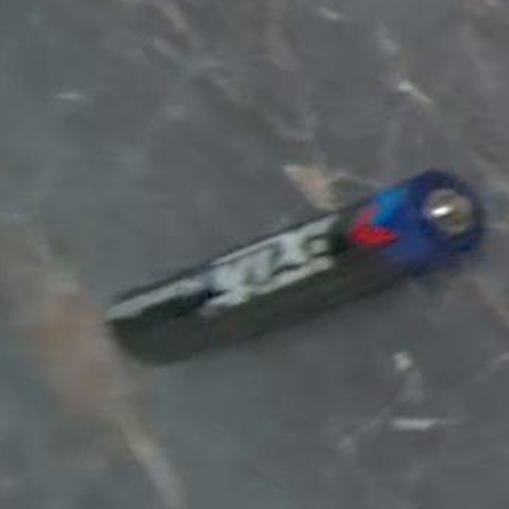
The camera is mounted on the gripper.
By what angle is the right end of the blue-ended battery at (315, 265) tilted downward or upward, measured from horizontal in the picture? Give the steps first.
Ends: right (478, 201); left (118, 342)
Result: 21° upward
